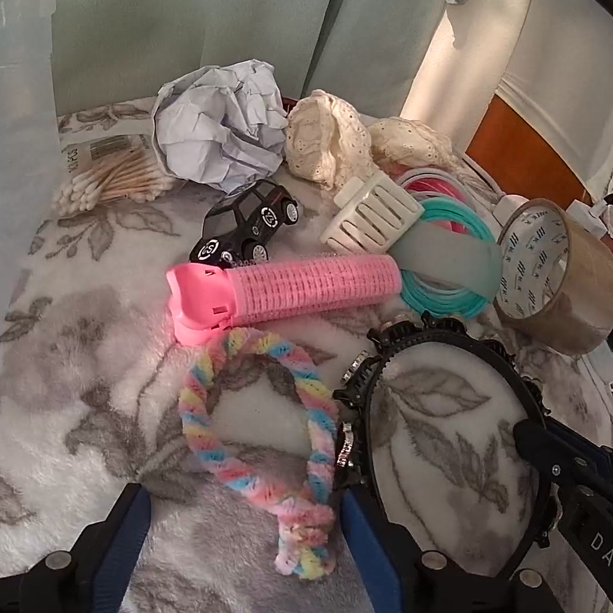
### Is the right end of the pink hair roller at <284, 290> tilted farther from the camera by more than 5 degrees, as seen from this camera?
Yes.

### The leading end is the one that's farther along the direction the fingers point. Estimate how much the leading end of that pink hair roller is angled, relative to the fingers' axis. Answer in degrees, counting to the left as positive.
-75

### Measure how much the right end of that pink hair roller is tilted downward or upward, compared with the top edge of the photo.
9 degrees upward.

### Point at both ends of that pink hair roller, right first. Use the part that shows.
<401, 275> and <168, 312>

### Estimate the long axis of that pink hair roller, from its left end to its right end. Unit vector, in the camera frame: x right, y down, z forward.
[0.89, -0.16, 0.43]

